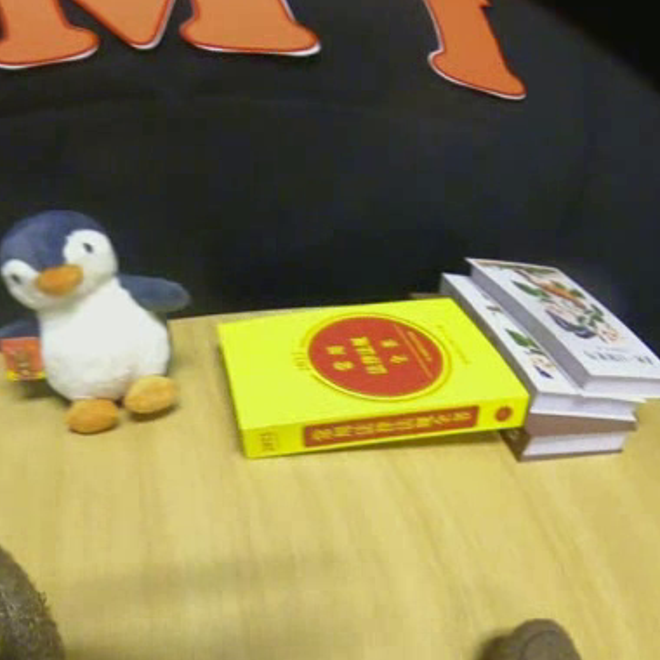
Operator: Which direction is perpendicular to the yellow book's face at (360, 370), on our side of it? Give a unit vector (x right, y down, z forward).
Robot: x=-0.04, y=-0.83, z=-0.56
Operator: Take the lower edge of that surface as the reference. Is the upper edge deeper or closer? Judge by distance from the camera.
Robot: deeper
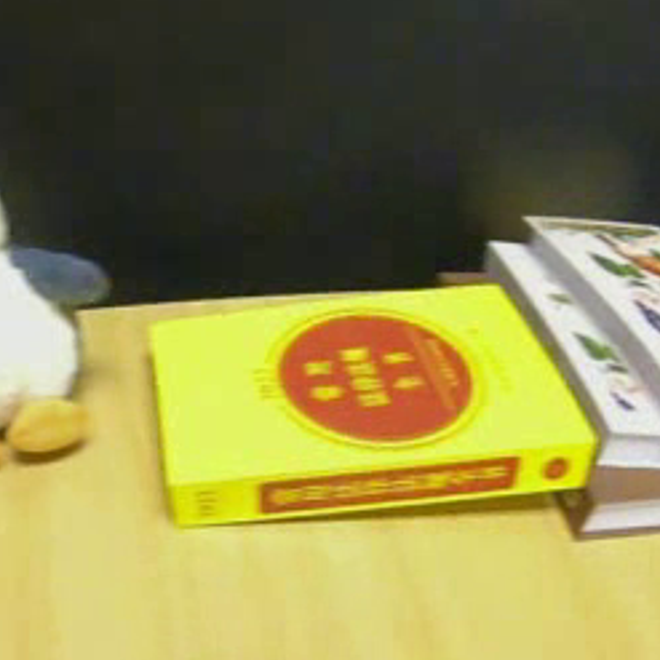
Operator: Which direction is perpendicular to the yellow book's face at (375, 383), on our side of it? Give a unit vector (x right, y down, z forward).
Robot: x=-0.03, y=-0.81, z=-0.58
